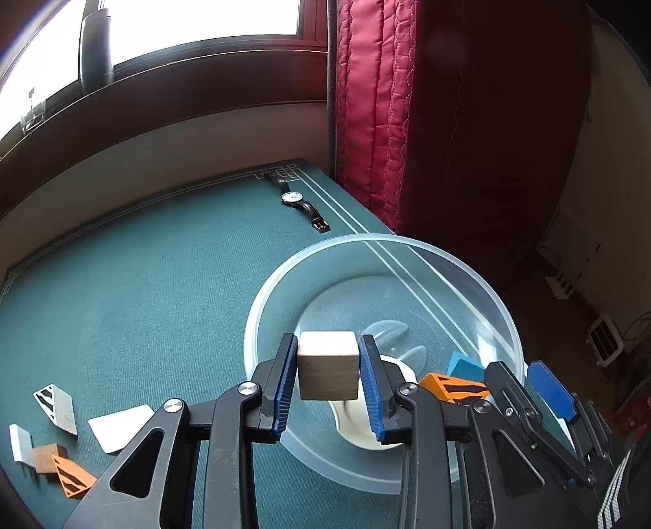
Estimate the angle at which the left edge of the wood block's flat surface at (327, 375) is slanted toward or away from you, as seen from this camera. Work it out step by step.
Normal (right, down, forward): [-0.03, 0.19, -0.98]
Result: 1° away.
